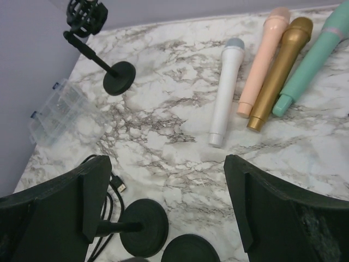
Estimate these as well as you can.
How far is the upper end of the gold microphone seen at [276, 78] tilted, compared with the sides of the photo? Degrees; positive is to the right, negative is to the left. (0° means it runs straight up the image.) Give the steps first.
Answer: Ends: upper [305, 17]; lower [252, 130]
Result: 25
